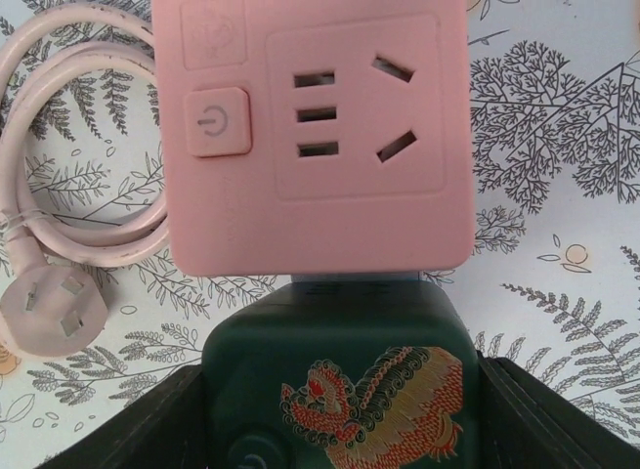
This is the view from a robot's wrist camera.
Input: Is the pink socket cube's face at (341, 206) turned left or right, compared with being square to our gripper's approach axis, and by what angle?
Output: 6 degrees left.
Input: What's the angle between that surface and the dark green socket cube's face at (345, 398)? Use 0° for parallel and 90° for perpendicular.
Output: 4 degrees.
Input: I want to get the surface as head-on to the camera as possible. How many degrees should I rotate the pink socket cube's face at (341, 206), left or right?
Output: Turn it 7 degrees right.
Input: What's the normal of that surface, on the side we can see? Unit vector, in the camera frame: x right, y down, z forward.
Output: [-0.18, 0.08, -0.98]
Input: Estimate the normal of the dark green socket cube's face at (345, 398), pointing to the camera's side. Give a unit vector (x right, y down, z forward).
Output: [-0.17, 0.01, -0.99]
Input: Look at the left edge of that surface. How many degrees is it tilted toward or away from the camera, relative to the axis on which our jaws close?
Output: 5 degrees away.
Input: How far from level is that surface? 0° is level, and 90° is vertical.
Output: 4 degrees.
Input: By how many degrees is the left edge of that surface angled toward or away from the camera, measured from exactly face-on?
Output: 7 degrees away.
